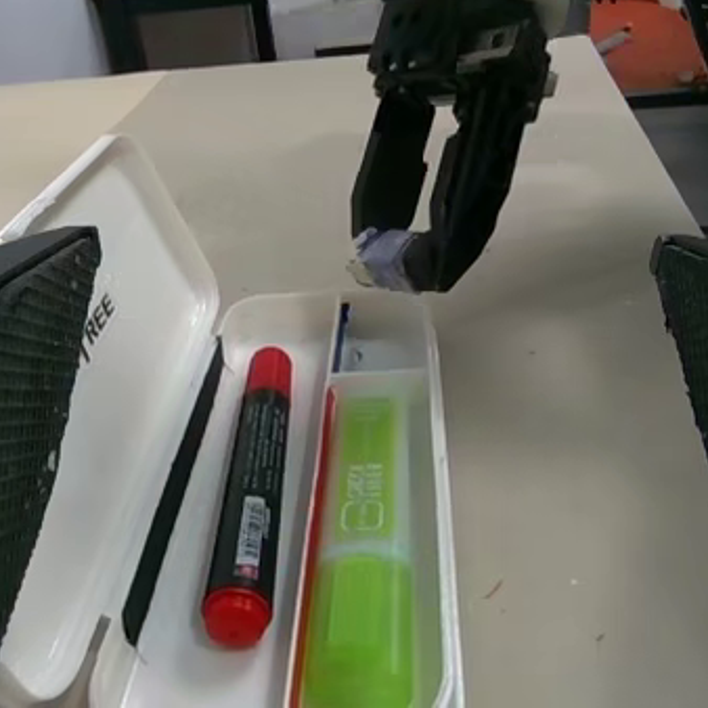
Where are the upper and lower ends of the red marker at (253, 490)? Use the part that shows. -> (271, 348) and (233, 648)
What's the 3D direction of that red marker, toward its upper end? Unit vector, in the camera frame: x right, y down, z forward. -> [-0.02, -0.57, 0.82]
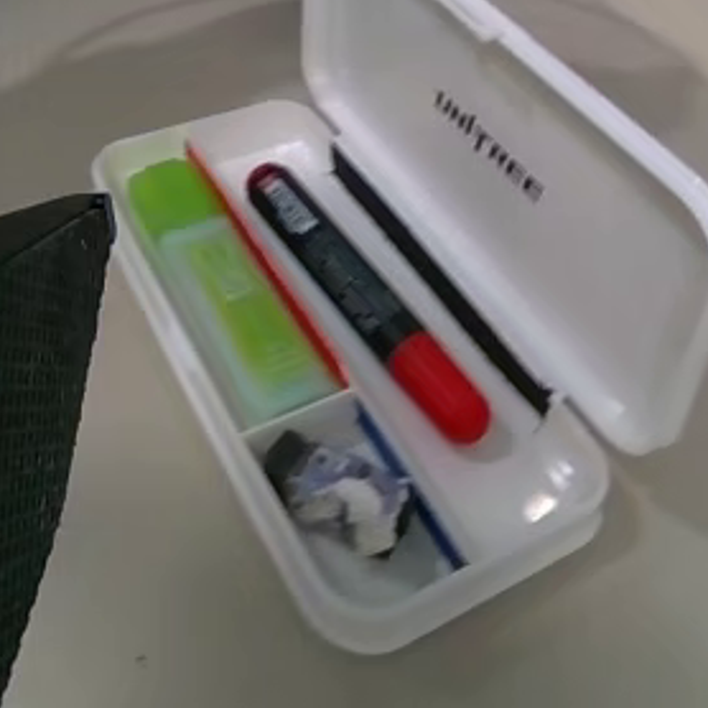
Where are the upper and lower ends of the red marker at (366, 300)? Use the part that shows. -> (255, 169) and (481, 436)
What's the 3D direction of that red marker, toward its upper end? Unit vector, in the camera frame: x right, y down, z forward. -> [-0.55, -0.67, 0.50]
